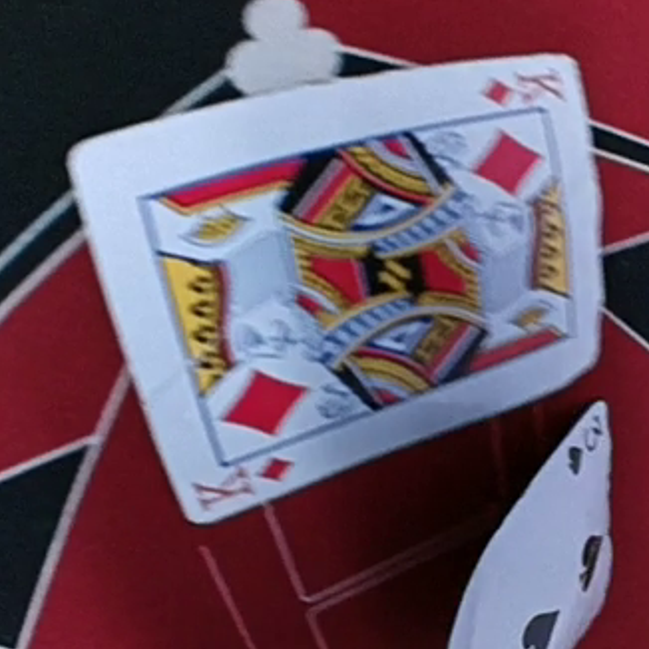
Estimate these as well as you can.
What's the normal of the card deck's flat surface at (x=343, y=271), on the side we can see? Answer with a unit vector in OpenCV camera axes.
x=0.34, y=0.23, z=-0.91

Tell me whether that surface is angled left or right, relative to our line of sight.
right

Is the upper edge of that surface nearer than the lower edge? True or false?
true

